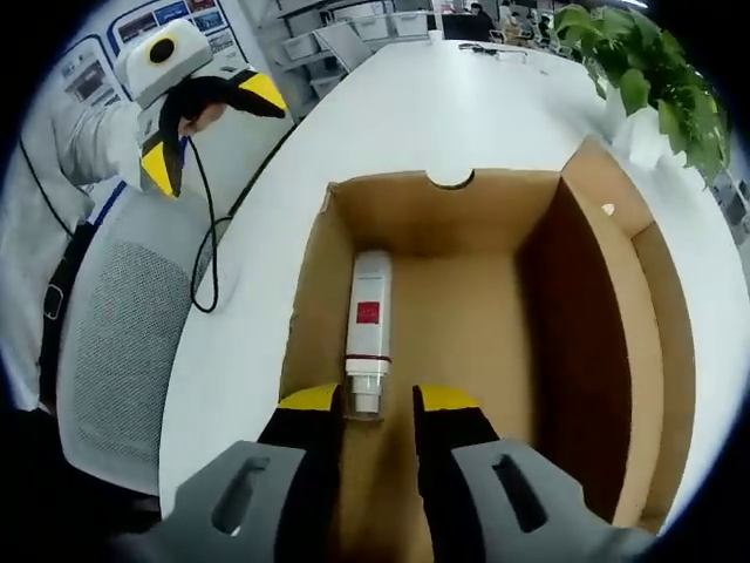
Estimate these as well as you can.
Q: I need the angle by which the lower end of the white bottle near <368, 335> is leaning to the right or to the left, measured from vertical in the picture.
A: to the left by 5 degrees
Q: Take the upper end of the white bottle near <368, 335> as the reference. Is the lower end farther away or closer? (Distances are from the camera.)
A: closer
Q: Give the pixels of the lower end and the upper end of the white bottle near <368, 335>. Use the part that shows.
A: <361, 419> and <375, 250>
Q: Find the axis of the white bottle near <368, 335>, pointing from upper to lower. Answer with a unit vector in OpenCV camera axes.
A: x=-0.08, y=0.91, z=-0.40
